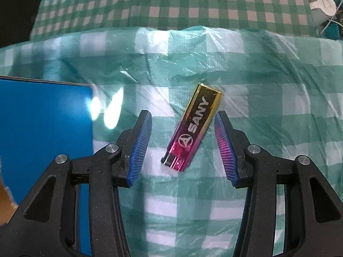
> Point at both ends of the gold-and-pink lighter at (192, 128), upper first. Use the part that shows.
(212, 87) and (172, 169)
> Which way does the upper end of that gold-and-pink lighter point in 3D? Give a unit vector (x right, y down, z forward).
[0.40, -0.87, -0.28]
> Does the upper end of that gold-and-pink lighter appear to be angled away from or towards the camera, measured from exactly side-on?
Towards the camera.
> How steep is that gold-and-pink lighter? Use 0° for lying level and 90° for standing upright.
0 degrees.
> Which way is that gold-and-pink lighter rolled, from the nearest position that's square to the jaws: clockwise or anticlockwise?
Clockwise.
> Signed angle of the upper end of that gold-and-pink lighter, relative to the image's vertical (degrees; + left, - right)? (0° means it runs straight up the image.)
-26
